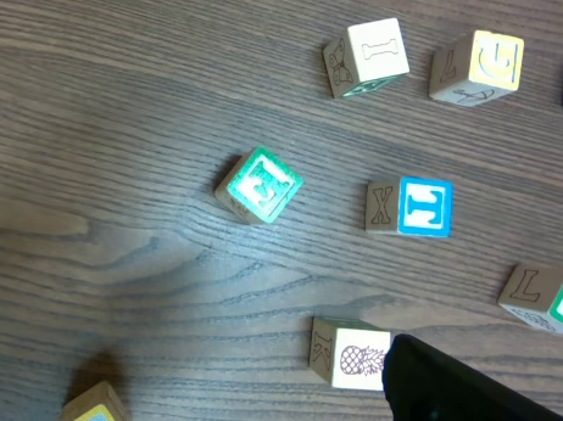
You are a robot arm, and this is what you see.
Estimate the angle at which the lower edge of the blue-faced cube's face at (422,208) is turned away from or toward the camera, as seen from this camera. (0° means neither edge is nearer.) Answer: toward by 5 degrees
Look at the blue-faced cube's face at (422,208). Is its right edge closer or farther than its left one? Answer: farther
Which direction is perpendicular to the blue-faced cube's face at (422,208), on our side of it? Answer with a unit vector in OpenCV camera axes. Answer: [0.35, -0.06, -0.94]
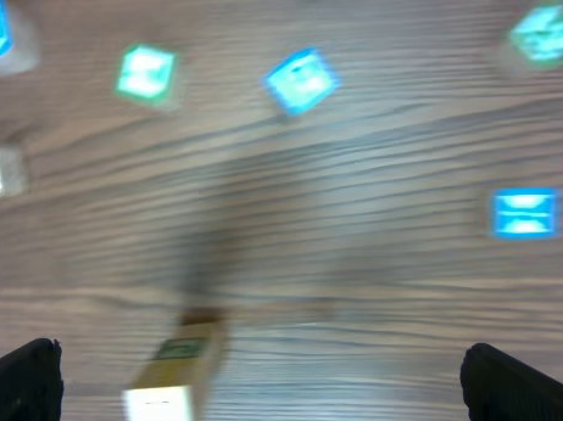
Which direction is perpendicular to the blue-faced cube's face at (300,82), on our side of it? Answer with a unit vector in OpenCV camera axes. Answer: [0.00, 0.12, -0.99]
